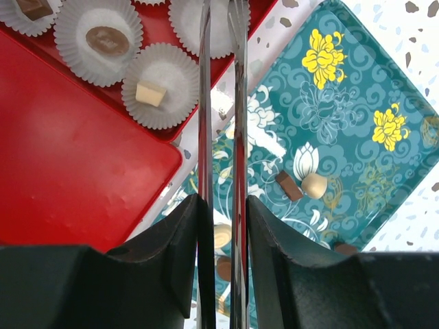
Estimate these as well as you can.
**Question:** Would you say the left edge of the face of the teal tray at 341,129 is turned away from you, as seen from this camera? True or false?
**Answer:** false

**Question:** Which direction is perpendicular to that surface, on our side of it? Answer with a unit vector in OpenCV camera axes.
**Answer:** x=0.18, y=0.26, z=-0.95

